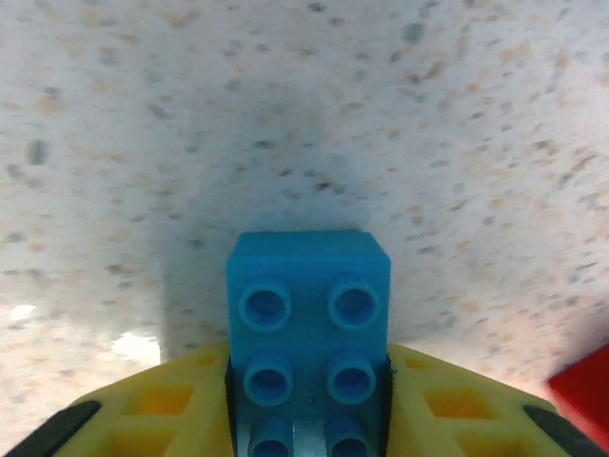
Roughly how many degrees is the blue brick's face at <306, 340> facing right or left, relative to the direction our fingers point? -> right by 3°
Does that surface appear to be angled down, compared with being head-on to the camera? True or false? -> true
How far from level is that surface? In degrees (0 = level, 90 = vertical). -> 6°
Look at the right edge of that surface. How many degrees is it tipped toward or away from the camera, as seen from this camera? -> away by 2°
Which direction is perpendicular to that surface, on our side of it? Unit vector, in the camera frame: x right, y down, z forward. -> (0.03, 0.20, -0.98)
